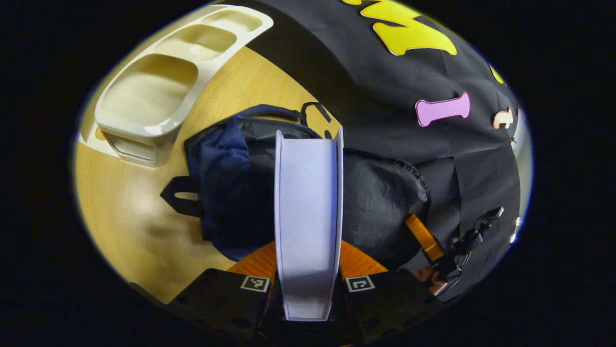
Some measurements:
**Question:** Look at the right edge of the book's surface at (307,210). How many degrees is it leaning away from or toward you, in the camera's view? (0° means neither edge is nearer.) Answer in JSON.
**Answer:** {"direction": "away", "degrees": 1}

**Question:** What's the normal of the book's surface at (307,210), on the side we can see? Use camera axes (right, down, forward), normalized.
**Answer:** x=0.02, y=-0.10, z=-0.99

